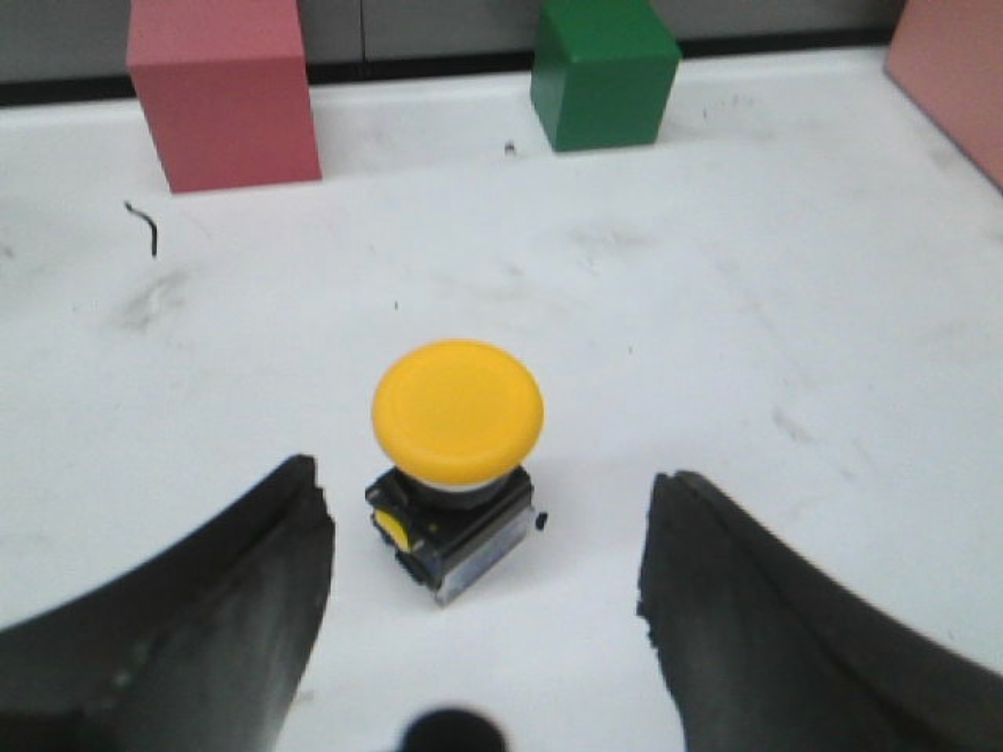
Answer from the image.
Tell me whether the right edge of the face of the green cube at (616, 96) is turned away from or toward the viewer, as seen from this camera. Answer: away from the viewer
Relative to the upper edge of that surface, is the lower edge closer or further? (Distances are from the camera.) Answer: further
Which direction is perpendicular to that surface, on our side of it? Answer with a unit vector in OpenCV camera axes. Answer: [0.19, 0.80, -0.57]
